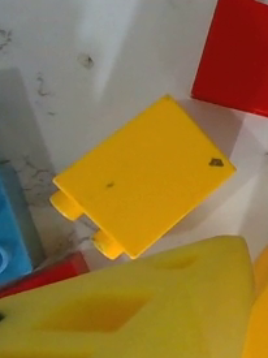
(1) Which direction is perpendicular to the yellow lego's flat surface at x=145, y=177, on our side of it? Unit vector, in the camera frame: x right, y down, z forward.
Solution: (-0.06, 0.05, -1.00)
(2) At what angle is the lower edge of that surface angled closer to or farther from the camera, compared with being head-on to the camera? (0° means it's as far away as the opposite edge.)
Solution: farther by 3°
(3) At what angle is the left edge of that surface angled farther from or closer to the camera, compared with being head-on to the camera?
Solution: farther by 2°
